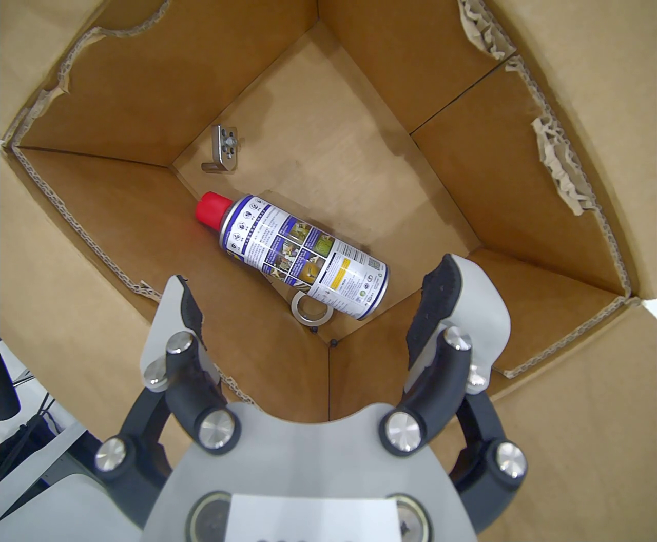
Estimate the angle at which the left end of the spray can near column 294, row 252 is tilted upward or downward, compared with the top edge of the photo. upward by 28°
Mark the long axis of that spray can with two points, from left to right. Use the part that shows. column 199, row 200 and column 382, row 299
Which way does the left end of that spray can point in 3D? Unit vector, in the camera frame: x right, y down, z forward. x=-0.88, y=-0.47, z=-0.08
